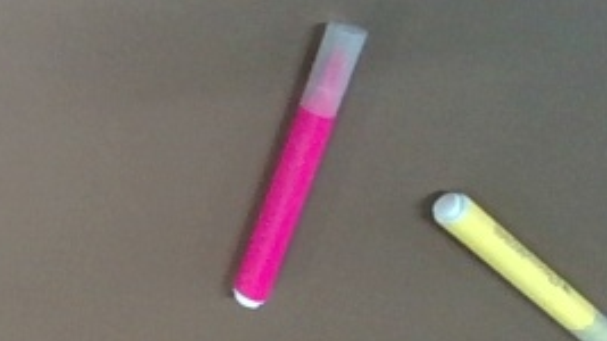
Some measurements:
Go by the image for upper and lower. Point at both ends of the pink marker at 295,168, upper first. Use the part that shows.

349,26 and 243,305

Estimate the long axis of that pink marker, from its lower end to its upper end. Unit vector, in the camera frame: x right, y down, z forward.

[0.32, -0.88, -0.36]

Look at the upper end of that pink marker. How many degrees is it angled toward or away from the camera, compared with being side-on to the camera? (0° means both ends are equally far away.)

22 degrees toward

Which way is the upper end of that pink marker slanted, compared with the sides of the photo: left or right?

Right

